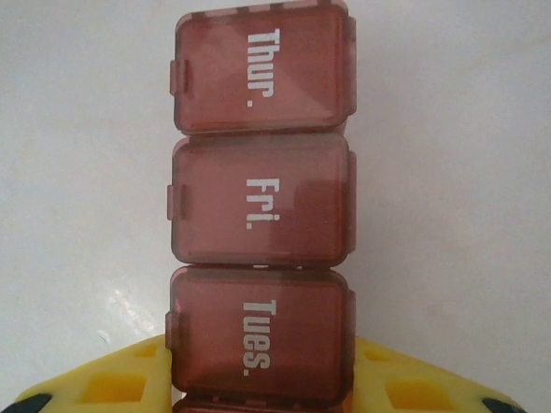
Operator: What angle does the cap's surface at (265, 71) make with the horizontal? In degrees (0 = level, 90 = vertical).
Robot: 3°
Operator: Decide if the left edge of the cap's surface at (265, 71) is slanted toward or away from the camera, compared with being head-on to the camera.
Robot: away
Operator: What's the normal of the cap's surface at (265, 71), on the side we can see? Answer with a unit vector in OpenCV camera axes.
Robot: (-0.18, -0.06, -0.98)
